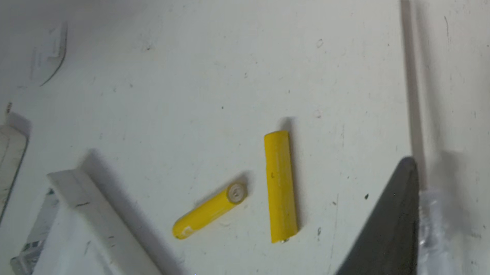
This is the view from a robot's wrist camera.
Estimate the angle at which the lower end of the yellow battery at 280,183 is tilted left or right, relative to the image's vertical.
4 degrees right
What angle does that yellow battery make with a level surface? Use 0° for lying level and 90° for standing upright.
2 degrees
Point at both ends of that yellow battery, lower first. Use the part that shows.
284,241 and 276,132
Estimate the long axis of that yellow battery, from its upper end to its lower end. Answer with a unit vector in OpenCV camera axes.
[0.14, 0.98, -0.12]
